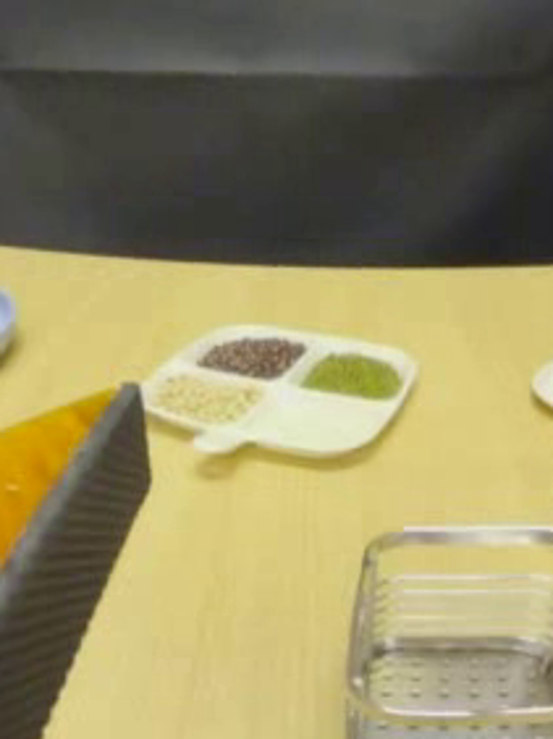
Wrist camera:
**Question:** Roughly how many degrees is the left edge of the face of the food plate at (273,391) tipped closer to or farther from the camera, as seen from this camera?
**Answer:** Farther from the camera by 2 degrees.

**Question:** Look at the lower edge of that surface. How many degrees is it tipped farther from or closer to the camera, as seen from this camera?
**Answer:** Closer to the camera by 57 degrees.

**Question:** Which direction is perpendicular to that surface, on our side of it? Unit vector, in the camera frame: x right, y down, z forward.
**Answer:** x=-0.02, y=-0.85, z=-0.52

